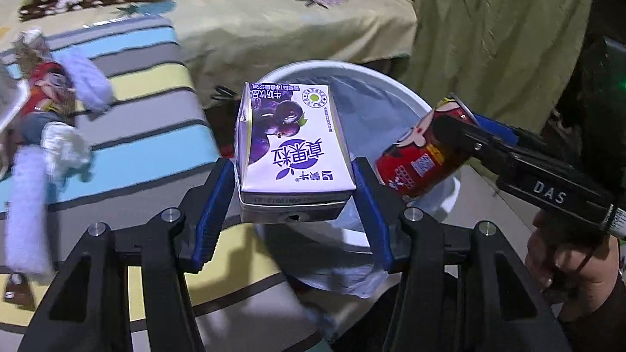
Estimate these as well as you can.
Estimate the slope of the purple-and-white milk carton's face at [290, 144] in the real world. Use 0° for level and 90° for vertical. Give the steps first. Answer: Normal (right, down, forward): [0.16, -0.51, -0.85]
Up: [0.24, -0.53, -0.81]
Result: 5°
